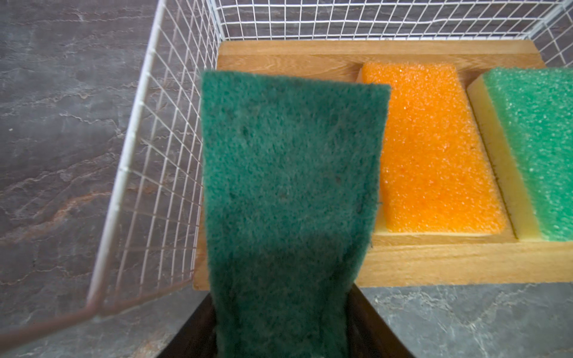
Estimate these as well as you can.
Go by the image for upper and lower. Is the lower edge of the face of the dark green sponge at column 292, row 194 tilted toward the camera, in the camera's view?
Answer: No
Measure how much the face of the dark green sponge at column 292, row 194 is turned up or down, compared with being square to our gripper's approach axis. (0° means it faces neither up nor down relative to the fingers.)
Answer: 21 degrees up
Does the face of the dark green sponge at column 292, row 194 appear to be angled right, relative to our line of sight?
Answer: Yes
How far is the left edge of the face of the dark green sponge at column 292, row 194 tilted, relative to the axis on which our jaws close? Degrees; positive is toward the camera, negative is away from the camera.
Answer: 6
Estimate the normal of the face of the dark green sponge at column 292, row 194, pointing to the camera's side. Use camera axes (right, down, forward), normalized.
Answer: (0.12, 0.10, -0.99)
